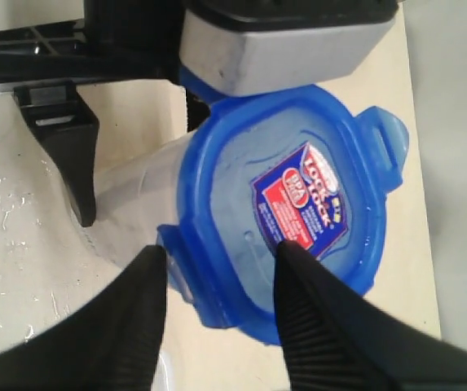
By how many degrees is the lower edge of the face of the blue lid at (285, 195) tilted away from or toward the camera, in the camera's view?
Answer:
Away from the camera by 1°.
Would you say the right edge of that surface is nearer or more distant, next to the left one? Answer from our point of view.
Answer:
More distant.
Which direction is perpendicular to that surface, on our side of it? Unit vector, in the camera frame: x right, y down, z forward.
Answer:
(0.53, 0.01, -0.85)
